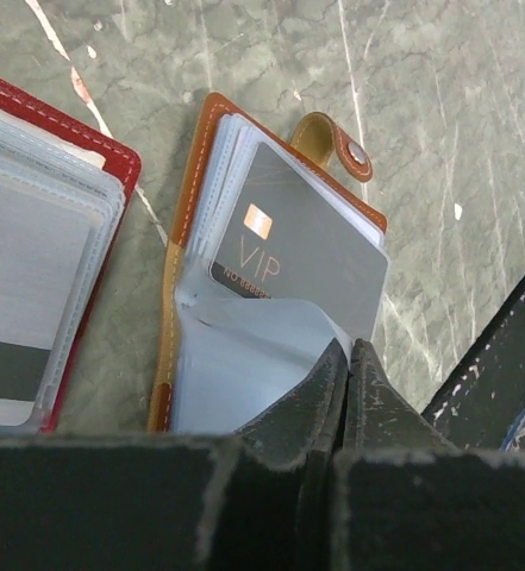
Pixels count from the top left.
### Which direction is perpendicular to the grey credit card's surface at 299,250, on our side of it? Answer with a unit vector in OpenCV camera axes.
(0.64, 0.03, -0.77)

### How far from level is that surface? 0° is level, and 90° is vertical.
7 degrees.

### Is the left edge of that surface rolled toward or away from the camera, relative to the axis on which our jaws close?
Toward the camera.

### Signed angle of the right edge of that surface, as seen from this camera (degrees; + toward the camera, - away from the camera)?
-44

